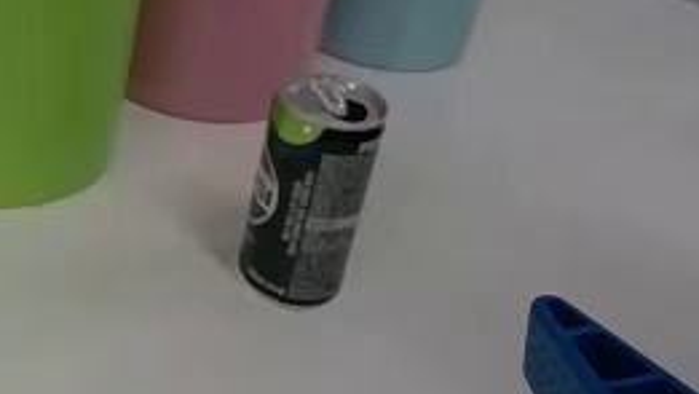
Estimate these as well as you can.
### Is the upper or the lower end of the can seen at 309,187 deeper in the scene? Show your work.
Ends: upper 332,74; lower 285,303
Axis, lower to upper (right, down, forward): (0.19, -0.83, -0.52)
Result: the lower end

